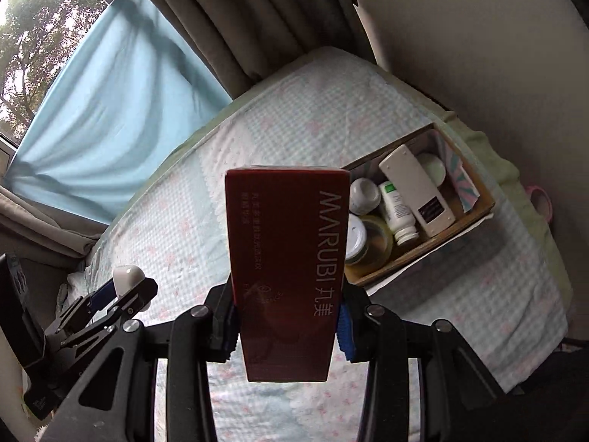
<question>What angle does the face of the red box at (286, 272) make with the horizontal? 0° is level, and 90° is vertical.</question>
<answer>42°.</answer>
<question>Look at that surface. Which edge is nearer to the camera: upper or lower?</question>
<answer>The upper edge.</answer>
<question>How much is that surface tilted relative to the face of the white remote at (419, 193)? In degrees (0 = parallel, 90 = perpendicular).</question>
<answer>26°.</answer>
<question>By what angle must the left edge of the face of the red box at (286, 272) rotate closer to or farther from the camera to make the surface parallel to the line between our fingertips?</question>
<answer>0°.</answer>
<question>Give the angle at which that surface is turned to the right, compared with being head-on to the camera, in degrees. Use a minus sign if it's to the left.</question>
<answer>0</answer>
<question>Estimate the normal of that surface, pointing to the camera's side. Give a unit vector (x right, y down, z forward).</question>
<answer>x=0.04, y=0.26, z=-0.96</answer>
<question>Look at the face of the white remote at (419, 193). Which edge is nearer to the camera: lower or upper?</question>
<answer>The upper edge.</answer>
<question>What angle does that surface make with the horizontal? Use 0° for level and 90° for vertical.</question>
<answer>34°.</answer>
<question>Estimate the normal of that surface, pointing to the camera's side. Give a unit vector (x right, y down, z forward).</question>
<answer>x=-0.40, y=0.28, z=-0.87</answer>
